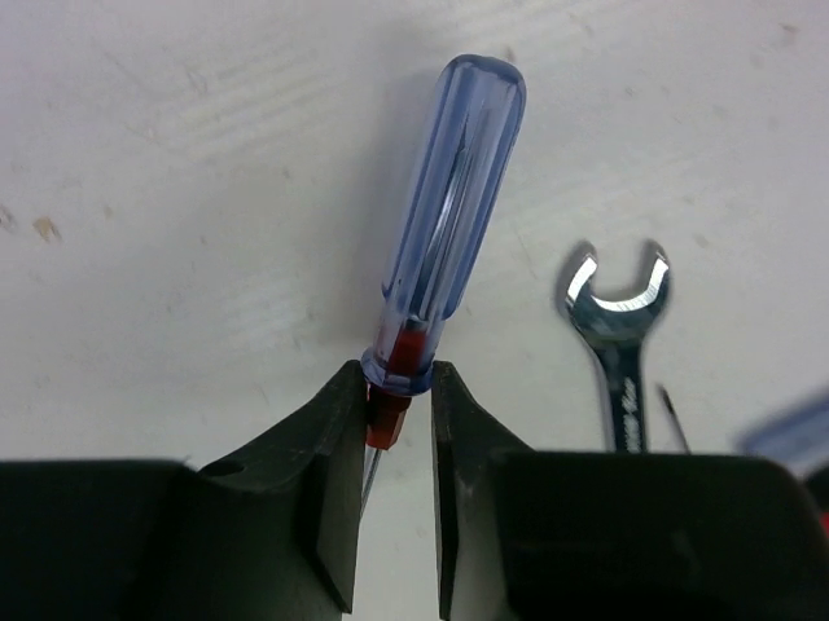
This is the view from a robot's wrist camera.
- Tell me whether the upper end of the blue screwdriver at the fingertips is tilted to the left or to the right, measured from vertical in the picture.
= to the right
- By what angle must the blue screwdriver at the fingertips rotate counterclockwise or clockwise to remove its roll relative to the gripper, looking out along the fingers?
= turn it counterclockwise by 19°
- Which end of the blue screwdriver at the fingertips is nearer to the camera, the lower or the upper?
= the upper end
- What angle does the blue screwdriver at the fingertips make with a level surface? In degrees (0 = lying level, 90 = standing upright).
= 0°
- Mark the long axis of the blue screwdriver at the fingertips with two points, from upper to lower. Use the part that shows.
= (496, 59) and (355, 501)
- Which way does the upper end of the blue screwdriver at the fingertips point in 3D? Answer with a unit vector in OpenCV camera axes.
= [0.28, -0.88, -0.38]
